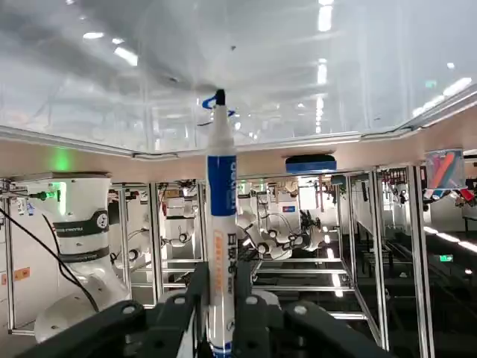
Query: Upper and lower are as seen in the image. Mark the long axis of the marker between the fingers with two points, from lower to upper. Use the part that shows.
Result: (222, 357) and (219, 89)
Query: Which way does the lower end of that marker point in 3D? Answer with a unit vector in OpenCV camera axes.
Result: x=0.00, y=1.00, z=0.09
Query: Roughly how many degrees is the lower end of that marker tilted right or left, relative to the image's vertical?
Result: 0°
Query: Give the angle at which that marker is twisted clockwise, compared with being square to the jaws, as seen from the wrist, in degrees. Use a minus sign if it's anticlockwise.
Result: 0
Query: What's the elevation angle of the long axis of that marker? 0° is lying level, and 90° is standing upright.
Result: 82°
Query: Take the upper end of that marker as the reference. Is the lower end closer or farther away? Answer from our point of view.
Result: farther away
